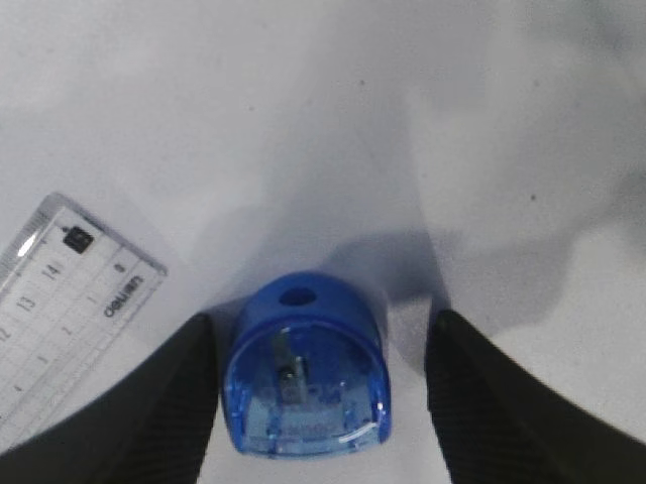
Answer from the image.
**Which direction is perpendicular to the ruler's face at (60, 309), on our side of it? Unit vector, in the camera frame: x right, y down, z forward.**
[0.01, 0.39, -0.92]

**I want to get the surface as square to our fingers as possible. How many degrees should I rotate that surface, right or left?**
Turn it right by 1 degree.

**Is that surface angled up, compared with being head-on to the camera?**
Nope.

